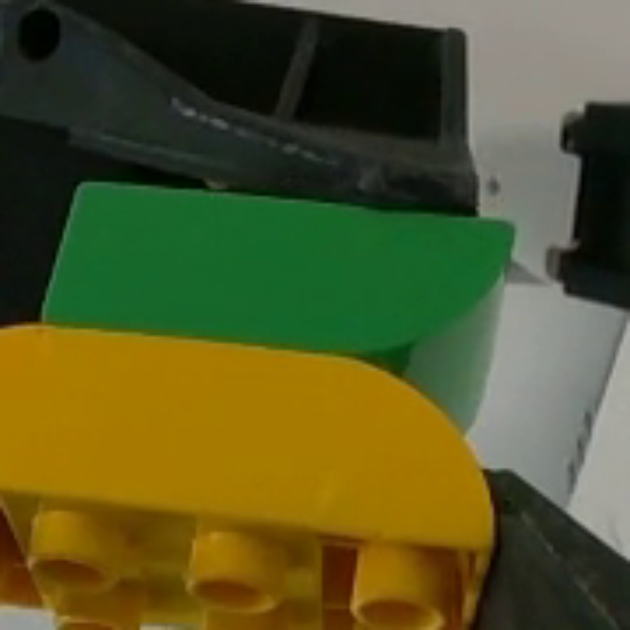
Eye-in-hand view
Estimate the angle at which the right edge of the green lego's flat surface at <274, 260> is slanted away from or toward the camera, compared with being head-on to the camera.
7 deg away from the camera
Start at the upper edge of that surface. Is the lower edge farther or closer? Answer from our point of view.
closer
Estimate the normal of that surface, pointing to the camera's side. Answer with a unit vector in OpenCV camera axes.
(0.11, -0.68, -0.73)
